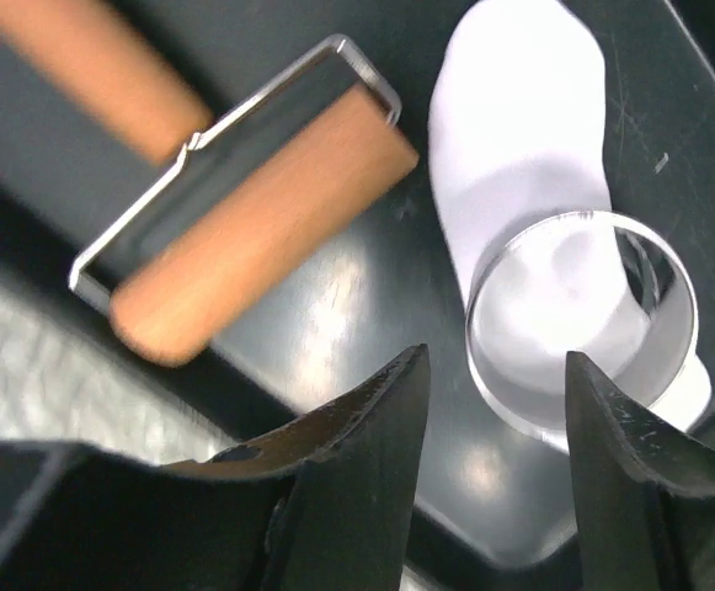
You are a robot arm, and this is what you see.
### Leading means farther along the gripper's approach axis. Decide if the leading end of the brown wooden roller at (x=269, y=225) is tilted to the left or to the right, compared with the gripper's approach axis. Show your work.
Ends: right (x=389, y=117); left (x=133, y=349)
Axis, left to right (right, down, forward): (0.71, -0.66, -0.25)
Fingers: (0.20, -0.77, 0.61)
Result: Right

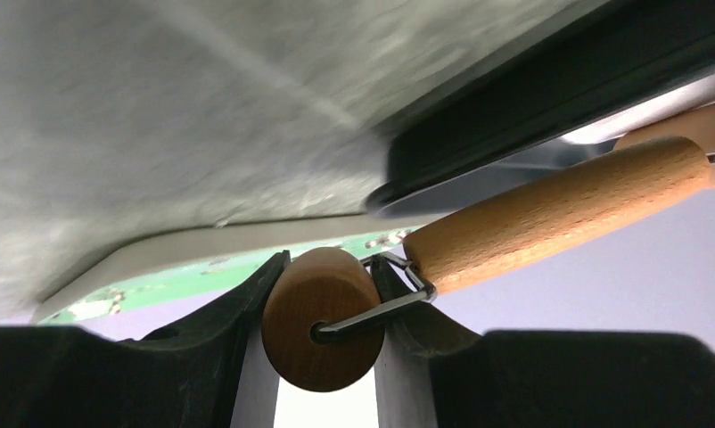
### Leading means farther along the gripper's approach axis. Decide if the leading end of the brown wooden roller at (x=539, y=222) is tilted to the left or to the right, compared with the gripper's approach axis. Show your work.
Ends: right (x=705, y=154); left (x=414, y=273)
Axis, left to right (right, down, forward): (0.93, -0.38, 0.01)
Fingers: (-0.02, -0.77, 0.64)
Result: Right

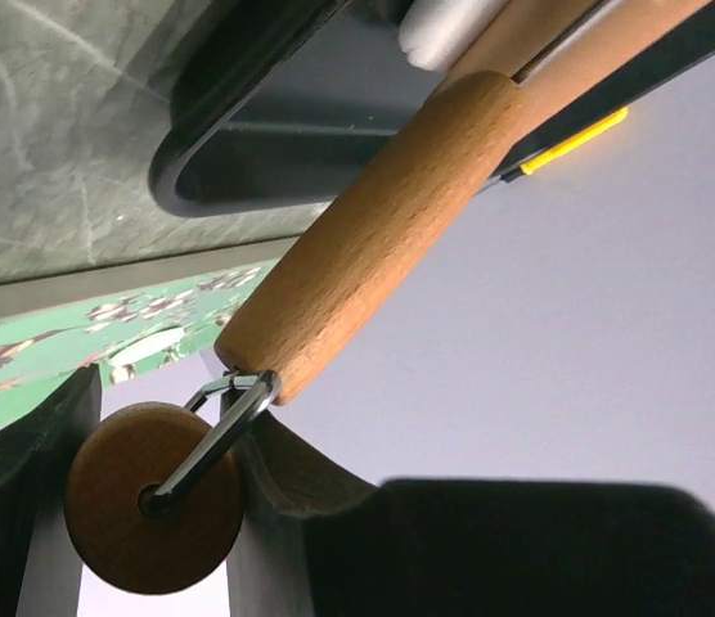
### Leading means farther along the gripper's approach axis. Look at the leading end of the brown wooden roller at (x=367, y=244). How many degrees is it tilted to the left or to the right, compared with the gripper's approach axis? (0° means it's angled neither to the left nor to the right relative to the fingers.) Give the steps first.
Ends: upper (x=510, y=79); lower (x=247, y=382)
Axis, lower to upper (right, down, forward): (0.60, -0.73, 0.33)
Fingers: (-0.19, -0.77, 0.61)
Result: 46° right

